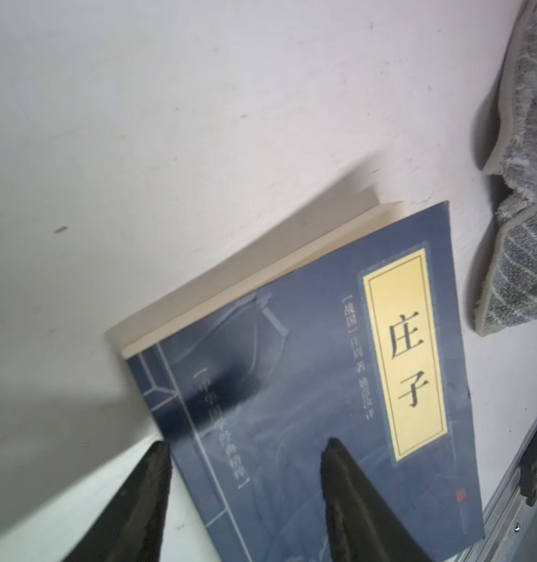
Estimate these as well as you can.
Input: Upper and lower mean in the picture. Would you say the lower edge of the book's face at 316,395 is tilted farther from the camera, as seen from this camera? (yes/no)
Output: Yes.
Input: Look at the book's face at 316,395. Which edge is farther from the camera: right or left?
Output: Right.
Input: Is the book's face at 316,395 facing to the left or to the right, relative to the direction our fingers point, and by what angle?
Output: Right by 19 degrees.
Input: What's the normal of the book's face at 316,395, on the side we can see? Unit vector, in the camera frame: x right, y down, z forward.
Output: (0.38, 0.22, -0.90)
